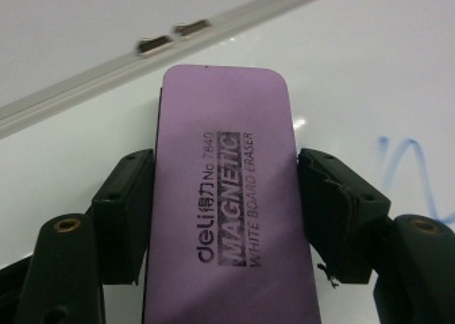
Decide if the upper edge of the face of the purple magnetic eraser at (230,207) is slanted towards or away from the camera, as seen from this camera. away
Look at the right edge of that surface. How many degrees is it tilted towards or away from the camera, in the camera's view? away by 9 deg
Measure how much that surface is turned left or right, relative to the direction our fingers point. right by 3 deg
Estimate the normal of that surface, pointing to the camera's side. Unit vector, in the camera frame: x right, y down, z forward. [0.13, -0.42, -0.90]
